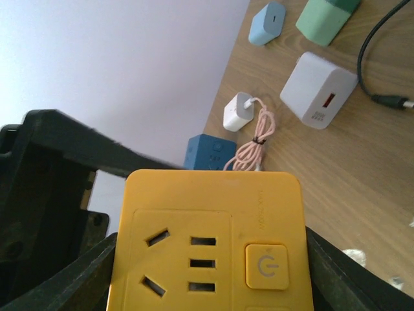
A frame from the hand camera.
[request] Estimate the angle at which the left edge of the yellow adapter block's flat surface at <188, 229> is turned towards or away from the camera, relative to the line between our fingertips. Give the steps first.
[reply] Normal (right, down, forward): (-0.03, -0.37, -0.93)
Line between the fingertips: (1.00, -0.01, -0.01)
Result: Away from the camera by 1 degree
